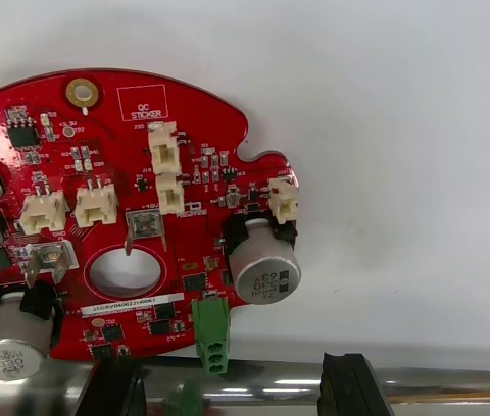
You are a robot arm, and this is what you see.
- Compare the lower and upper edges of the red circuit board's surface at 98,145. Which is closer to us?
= Upper
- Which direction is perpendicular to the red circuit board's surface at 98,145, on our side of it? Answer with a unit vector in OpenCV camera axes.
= [0.20, 0.59, -0.78]
